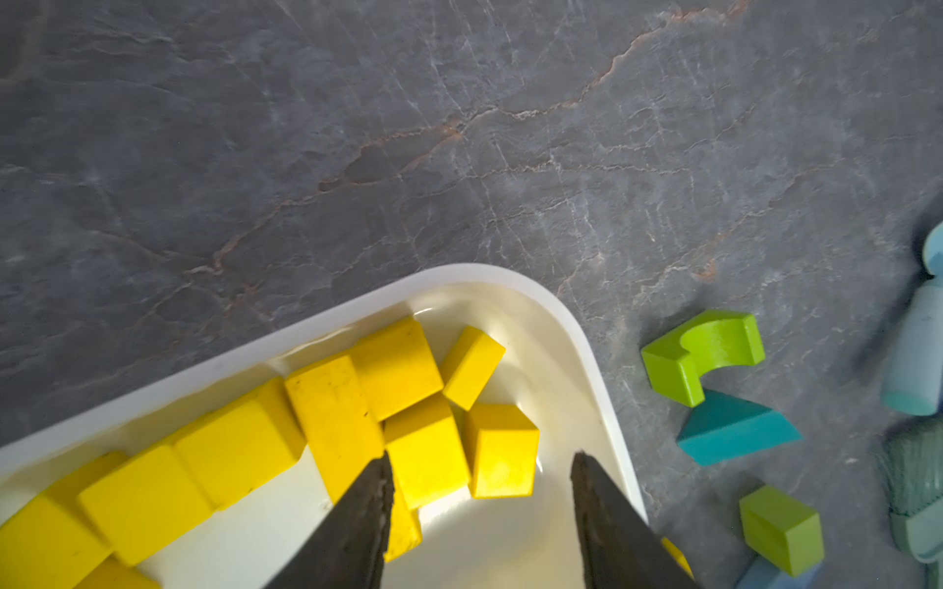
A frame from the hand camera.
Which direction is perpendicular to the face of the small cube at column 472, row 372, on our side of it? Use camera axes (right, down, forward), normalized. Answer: [0.22, 0.02, -0.98]
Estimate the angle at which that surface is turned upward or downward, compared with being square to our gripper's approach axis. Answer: Up by 26 deg.
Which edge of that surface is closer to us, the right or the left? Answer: Left.
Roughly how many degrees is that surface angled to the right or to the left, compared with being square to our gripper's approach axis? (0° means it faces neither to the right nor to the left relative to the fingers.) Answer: Right by 15 deg.
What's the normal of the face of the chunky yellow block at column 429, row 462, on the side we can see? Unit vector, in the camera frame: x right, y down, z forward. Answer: [0.24, 0.09, -0.97]
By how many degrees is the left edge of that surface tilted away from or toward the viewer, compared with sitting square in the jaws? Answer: Toward by 15 deg.
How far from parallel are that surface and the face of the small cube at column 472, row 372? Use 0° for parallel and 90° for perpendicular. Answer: 4 deg.
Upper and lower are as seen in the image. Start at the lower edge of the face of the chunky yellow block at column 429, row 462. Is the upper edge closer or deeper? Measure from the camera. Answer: Closer.
